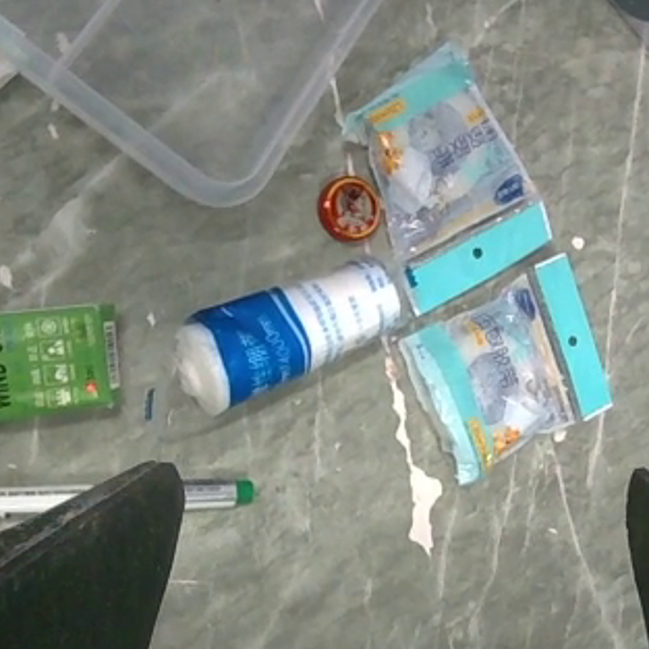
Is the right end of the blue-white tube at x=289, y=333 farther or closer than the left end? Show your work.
Ends: right x=396, y=288; left x=179, y=379
Axis, left to right (right, down, forward): x=0.84, y=-0.36, z=0.41
Result: farther

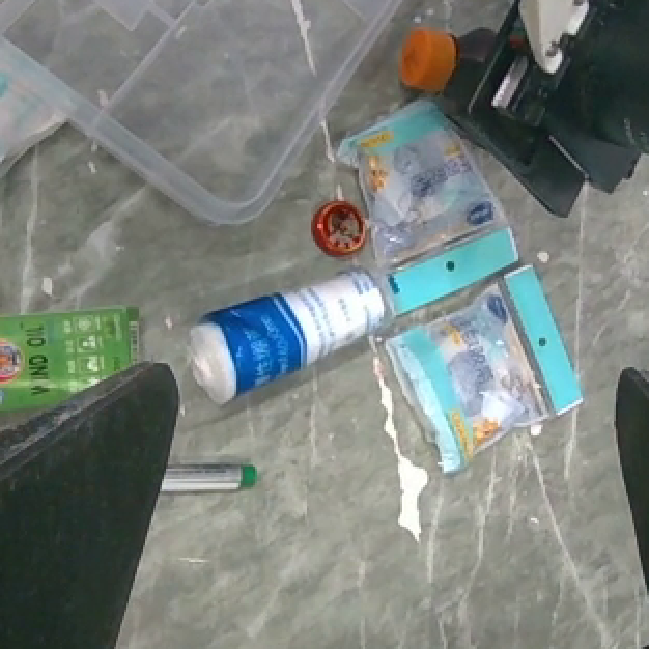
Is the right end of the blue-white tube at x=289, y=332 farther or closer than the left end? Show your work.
Ends: right x=383, y=298; left x=191, y=368
Axis, left to right (right, down, forward): x=0.84, y=-0.31, z=0.45
Result: farther

